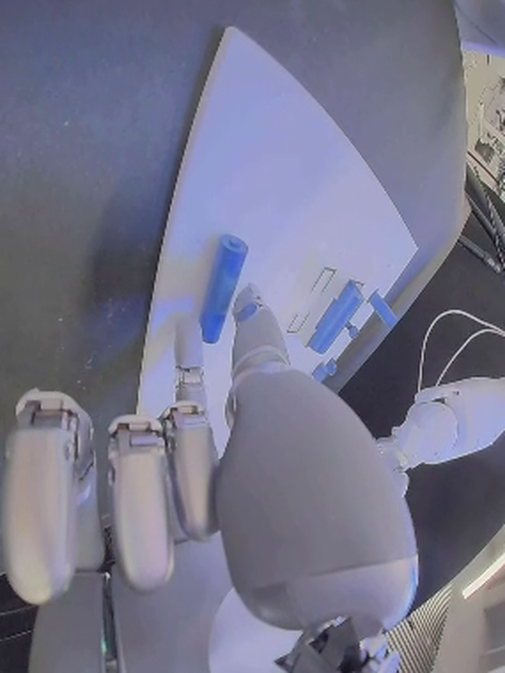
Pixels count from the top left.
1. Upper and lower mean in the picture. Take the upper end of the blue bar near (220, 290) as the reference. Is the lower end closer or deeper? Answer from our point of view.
deeper
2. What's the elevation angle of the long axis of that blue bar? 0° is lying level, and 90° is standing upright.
2 degrees
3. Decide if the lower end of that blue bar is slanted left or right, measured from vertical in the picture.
left
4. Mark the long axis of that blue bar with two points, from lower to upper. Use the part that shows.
(205, 341) and (237, 238)
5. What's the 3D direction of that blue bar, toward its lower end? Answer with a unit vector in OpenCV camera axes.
(-0.39, 0.72, 0.57)
